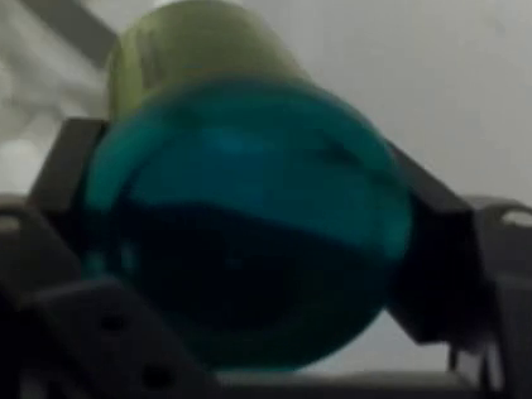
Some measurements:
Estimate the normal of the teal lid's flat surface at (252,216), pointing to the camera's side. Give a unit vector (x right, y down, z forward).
(0.17, 0.39, -0.90)
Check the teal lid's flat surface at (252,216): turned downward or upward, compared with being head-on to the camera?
Downward.
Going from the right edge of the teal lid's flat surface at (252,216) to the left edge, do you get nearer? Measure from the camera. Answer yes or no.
Yes.
